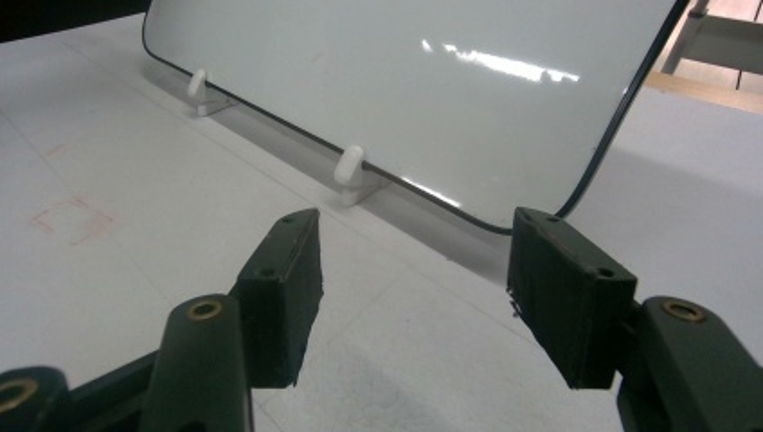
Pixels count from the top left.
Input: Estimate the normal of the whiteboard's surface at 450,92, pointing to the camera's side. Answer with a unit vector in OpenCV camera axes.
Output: x=-0.50, y=-0.08, z=-0.86
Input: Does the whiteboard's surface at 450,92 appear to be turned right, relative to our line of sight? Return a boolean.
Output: False
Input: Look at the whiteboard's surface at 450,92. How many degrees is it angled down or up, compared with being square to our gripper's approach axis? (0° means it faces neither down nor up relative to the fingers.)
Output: Up by 23 degrees.
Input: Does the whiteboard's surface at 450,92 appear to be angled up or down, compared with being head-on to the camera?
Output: Up.
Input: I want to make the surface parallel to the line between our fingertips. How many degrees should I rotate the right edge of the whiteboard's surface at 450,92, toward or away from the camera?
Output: Turn it away from the camera by 31 degrees.
